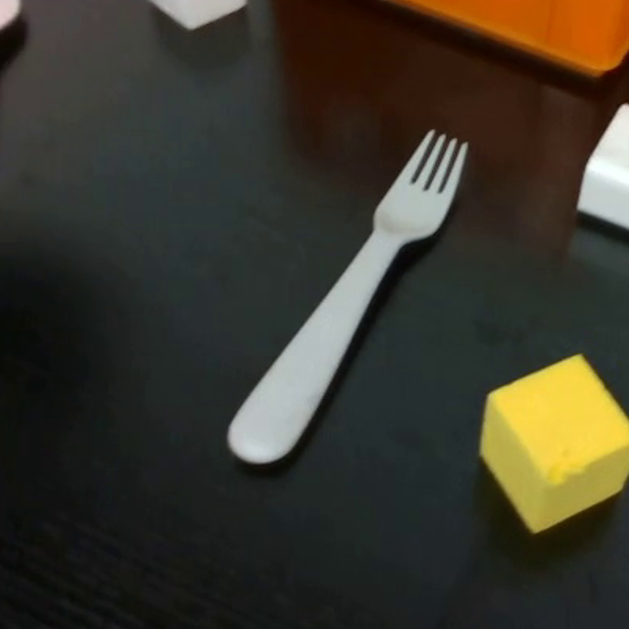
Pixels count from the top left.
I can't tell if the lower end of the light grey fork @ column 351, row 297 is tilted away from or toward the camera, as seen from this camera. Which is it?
Toward
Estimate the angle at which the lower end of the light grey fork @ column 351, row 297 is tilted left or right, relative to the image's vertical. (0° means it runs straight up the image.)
33° left
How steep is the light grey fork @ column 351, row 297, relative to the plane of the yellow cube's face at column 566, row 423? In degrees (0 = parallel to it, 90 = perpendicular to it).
4°
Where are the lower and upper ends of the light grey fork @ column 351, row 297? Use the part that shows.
column 245, row 461 and column 454, row 137
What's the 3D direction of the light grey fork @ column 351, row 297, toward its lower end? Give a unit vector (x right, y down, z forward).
x=-0.46, y=0.69, z=-0.56
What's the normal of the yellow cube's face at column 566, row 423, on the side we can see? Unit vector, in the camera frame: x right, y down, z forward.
x=-0.06, y=-0.59, z=-0.80
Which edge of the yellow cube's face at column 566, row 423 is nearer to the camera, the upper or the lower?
Lower
